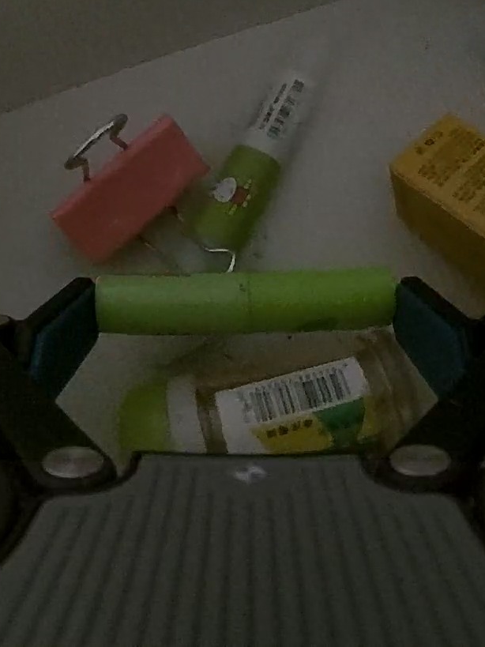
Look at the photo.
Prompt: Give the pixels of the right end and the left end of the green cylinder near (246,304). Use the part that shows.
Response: (397,296) and (95,305)

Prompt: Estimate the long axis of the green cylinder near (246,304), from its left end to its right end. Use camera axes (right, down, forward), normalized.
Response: x=1.00, y=-0.03, z=0.02

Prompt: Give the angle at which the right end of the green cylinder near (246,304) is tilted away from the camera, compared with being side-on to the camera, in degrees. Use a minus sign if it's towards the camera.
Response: 1

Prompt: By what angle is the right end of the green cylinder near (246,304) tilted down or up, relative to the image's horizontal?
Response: up by 2 degrees

